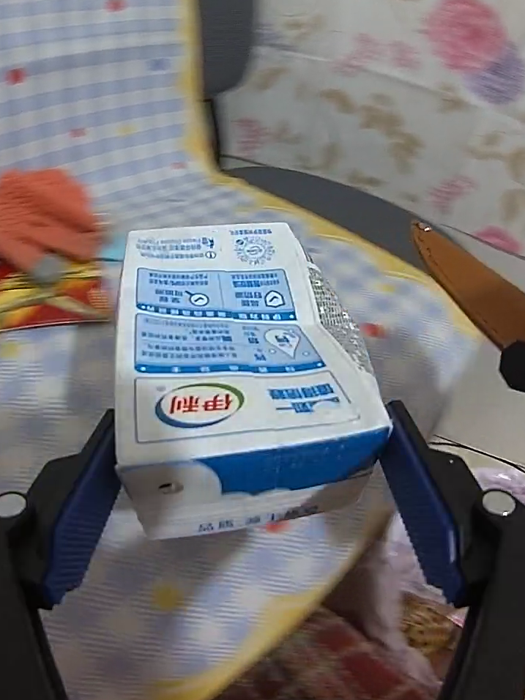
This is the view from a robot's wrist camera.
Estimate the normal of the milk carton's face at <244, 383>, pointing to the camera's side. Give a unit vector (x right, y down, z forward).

[0.11, -0.79, -0.60]

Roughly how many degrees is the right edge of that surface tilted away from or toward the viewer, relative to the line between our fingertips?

5° away

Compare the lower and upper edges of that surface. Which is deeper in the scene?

upper

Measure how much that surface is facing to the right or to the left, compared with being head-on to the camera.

7° right

